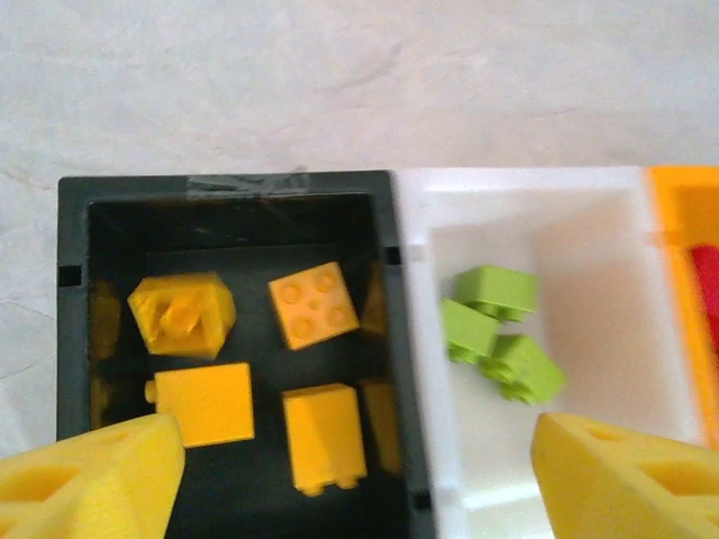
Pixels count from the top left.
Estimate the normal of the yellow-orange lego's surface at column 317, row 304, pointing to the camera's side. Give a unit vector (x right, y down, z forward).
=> (0.22, -0.17, -0.96)
